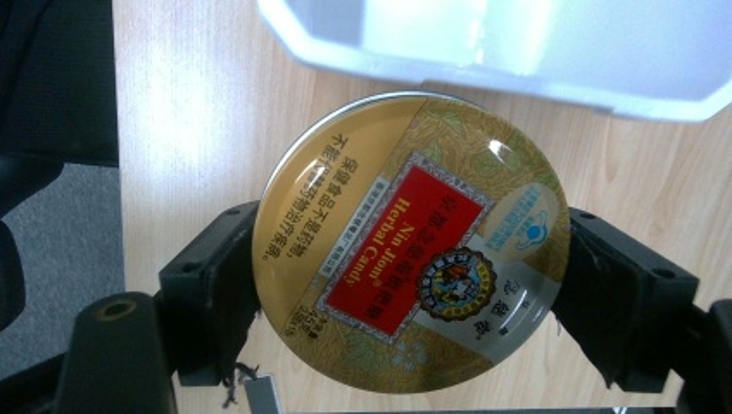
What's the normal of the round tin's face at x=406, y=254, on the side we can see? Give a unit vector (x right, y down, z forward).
[0.05, 0.27, -0.96]
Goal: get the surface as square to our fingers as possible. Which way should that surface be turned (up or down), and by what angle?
Turn it down by 2 degrees.
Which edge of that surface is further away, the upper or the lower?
The lower edge.
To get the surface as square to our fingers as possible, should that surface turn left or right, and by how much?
Turn it left by 2 degrees.
